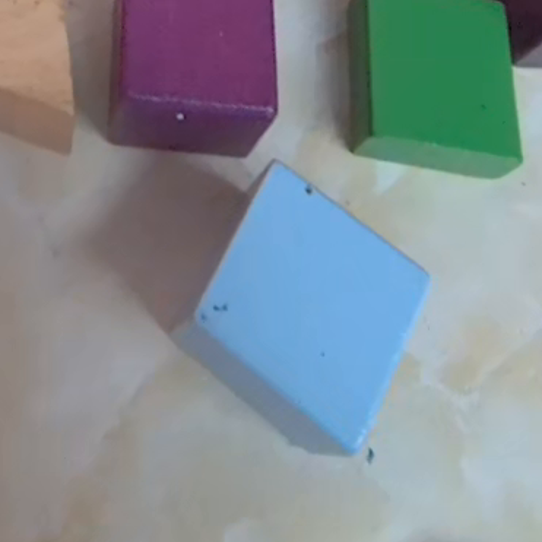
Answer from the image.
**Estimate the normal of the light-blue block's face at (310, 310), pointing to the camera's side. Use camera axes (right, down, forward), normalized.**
(0.18, -0.11, -0.98)

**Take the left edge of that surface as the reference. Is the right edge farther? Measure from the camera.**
Yes

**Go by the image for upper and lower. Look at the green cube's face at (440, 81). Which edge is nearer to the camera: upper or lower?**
Lower

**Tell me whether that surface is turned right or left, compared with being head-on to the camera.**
Right

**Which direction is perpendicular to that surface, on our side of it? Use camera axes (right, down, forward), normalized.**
(0.18, -0.11, -0.98)

